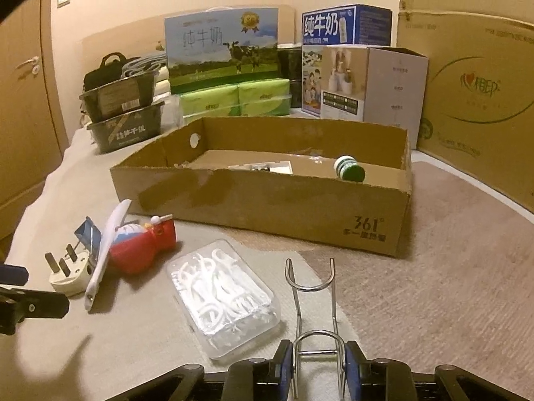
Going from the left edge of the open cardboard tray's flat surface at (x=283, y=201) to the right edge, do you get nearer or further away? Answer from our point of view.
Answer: nearer
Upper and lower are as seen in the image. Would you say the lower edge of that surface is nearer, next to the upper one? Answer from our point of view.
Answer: nope
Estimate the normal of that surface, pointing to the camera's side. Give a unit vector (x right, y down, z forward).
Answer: [-0.38, 0.48, -0.79]
